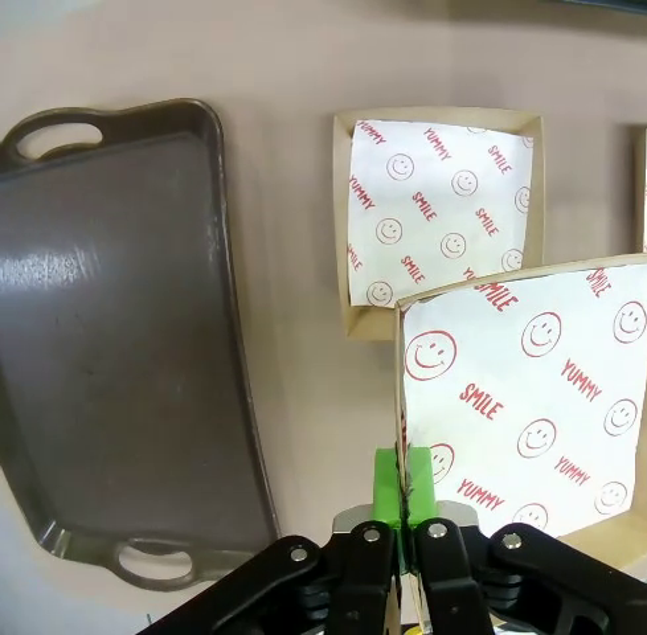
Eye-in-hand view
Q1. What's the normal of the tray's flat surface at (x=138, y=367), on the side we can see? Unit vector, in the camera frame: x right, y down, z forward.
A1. (-0.07, 0.27, -0.96)

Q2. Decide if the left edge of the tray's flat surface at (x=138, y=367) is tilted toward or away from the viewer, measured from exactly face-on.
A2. away from the viewer

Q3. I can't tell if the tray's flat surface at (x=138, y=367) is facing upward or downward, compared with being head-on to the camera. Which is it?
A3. downward

